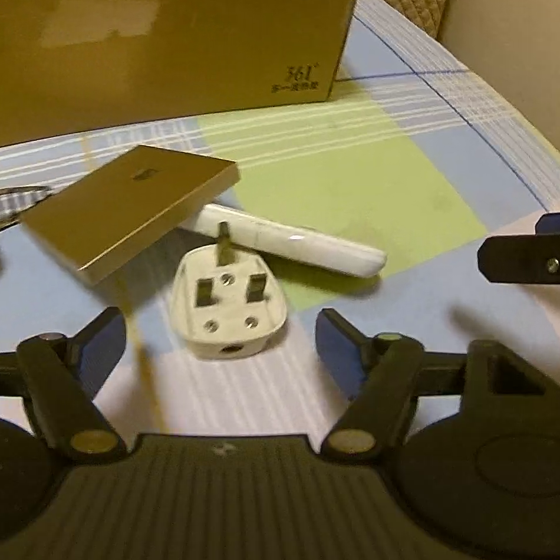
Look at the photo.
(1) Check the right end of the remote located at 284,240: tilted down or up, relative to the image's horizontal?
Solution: Down
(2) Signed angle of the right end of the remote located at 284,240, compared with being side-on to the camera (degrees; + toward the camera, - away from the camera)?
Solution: -5
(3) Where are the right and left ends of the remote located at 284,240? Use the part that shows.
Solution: 383,270 and 185,209
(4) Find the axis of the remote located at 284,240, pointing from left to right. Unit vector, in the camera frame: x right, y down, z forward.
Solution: x=0.95, y=0.29, z=0.09
